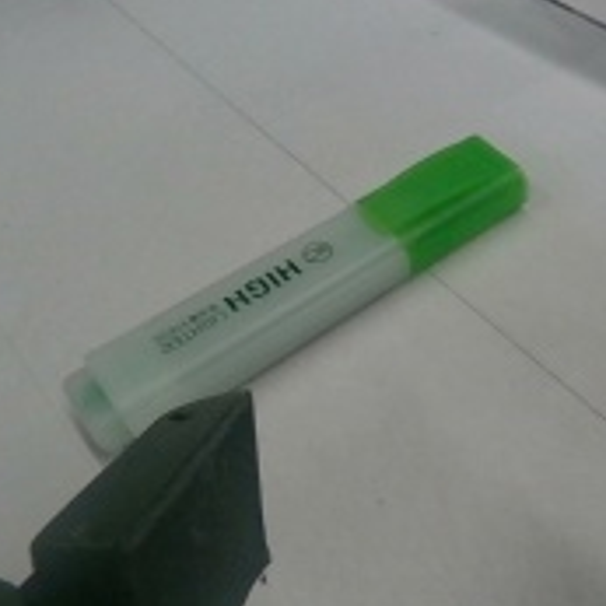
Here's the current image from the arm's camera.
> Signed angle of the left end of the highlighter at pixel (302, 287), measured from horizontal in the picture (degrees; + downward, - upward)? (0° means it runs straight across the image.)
30
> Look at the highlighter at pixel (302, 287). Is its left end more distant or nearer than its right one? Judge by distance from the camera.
nearer
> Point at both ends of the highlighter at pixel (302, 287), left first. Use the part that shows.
(73, 423) and (517, 161)
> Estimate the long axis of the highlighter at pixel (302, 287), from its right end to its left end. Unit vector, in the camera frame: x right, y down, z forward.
x=-0.84, y=0.51, z=-0.20
